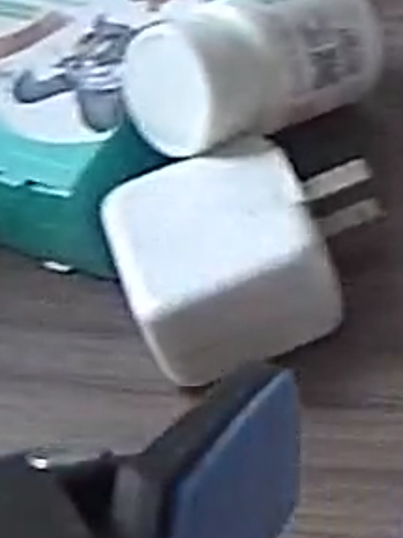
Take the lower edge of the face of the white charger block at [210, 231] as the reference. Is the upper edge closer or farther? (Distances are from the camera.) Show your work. Normal (right, down, forward): [-0.26, -0.58, -0.77]
Result: farther
